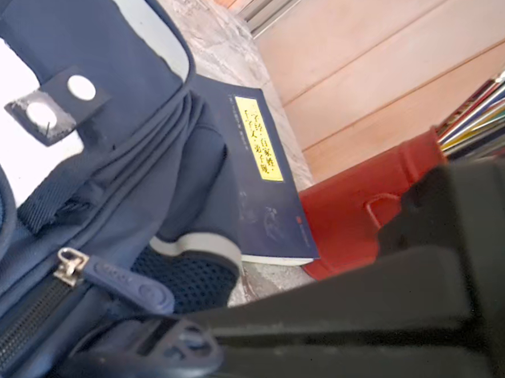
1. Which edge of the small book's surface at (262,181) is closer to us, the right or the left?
left
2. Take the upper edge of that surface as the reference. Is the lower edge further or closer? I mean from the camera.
closer
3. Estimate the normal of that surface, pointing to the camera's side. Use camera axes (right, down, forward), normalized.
[0.78, -0.45, -0.44]
